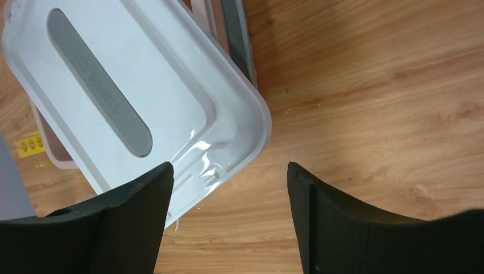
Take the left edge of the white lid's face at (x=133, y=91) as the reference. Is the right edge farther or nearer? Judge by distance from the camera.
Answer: nearer
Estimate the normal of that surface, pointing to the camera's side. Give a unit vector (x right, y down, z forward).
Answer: (-0.41, 0.21, -0.89)
